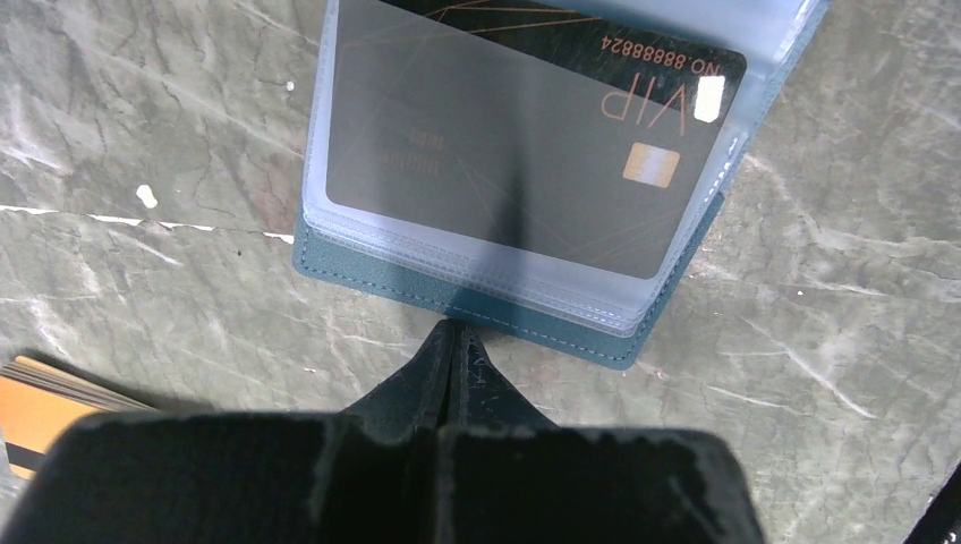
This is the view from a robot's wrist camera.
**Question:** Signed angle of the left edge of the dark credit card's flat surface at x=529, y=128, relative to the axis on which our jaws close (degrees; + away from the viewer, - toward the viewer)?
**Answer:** 7

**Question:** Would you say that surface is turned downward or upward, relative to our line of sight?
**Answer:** down

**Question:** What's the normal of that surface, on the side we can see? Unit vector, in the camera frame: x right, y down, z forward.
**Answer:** x=-0.13, y=0.48, z=-0.87

